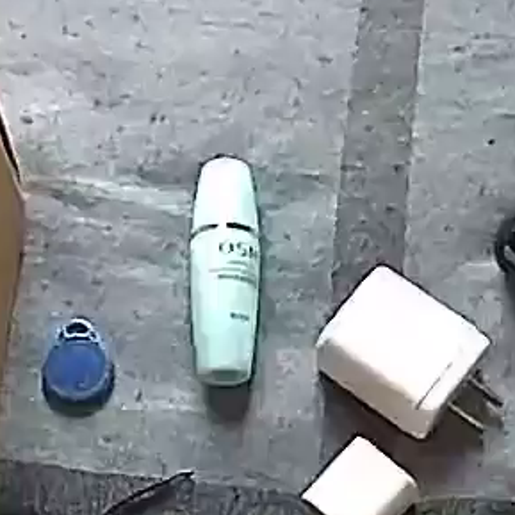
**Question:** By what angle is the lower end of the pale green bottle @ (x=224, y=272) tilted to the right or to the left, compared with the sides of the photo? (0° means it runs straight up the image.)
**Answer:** left by 1 deg

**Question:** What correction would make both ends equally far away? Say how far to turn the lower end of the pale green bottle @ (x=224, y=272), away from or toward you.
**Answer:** turn it away from me by 25 deg

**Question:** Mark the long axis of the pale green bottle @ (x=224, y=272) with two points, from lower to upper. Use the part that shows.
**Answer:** (x=223, y=389) and (x=226, y=155)

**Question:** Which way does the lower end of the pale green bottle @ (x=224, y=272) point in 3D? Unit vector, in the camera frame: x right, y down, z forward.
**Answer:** [0.00, 0.90, -0.43]

